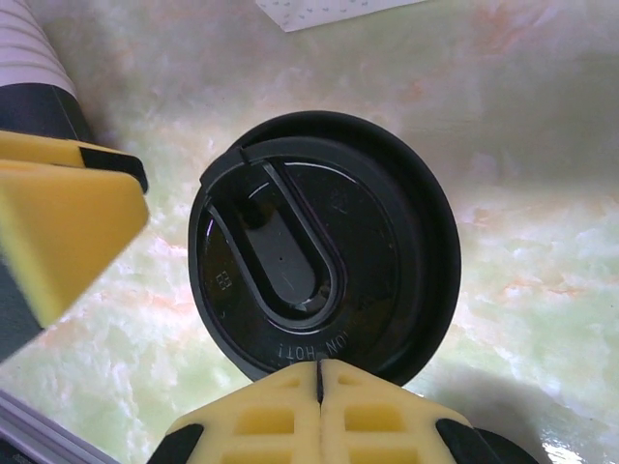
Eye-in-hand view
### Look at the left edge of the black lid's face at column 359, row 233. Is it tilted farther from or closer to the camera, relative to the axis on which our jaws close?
Farther from the camera

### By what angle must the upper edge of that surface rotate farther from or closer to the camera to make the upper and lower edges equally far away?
Turn it 7 degrees farther from the camera

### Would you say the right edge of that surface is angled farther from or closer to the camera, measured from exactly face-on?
Closer to the camera

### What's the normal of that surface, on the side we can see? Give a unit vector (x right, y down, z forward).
(-0.36, 0.12, -0.93)

